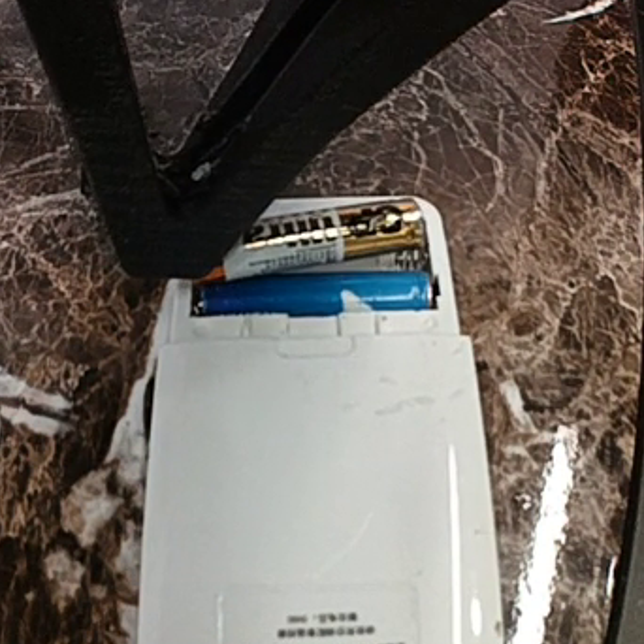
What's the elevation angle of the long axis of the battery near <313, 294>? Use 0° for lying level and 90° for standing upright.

2 degrees.

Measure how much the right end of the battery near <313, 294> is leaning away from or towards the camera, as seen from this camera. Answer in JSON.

{"direction": "towards", "degrees": 3}

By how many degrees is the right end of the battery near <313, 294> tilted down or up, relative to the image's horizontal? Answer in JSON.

{"direction": "up", "degrees": 2}

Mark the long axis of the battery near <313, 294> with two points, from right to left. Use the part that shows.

<432, 291> and <194, 300>

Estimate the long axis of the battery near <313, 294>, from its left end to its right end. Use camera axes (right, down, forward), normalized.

x=1.00, y=-0.04, z=-0.04

